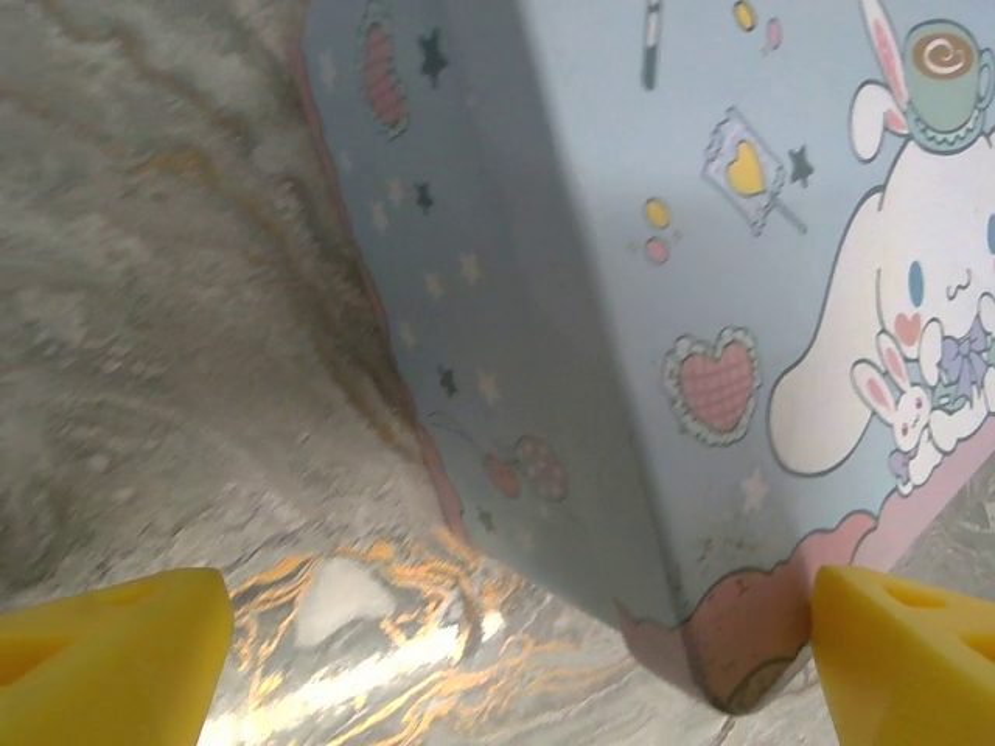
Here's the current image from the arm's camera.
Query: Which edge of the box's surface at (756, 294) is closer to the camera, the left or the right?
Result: Left
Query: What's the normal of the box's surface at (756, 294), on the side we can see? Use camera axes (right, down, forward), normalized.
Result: x=0.51, y=0.01, z=-0.86
